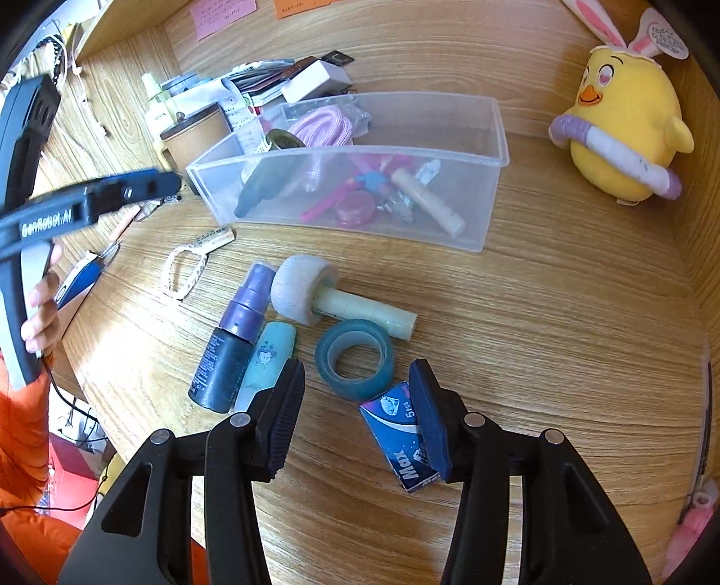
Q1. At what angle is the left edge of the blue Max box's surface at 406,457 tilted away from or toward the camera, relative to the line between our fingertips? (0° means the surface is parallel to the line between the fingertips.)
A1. Away by 12 degrees.

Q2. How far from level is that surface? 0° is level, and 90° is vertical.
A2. 3 degrees.

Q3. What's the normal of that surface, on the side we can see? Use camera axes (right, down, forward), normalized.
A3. (-0.19, -0.64, -0.74)

